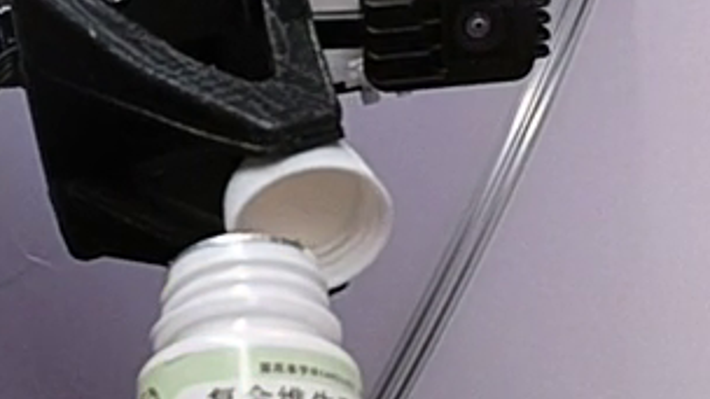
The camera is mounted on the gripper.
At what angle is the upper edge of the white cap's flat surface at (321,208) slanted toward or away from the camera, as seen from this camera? toward the camera by 33 degrees
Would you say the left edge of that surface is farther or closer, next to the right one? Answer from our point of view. closer
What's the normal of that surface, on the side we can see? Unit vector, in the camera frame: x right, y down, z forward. (0.20, 0.53, -0.82)
